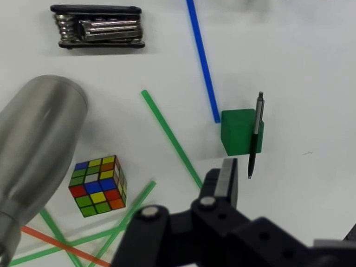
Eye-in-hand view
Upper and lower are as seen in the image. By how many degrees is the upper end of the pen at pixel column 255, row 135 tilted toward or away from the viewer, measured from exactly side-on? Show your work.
Ends: upper column 261, row 91; lower column 249, row 178
Axis, lower to upper (right, down, forward): [0.01, -0.87, -0.50]
Result: toward the viewer by 30 degrees
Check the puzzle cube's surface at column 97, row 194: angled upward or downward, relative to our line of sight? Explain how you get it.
Normal (right, down, forward): [0.09, 0.49, -0.87]
Result: downward
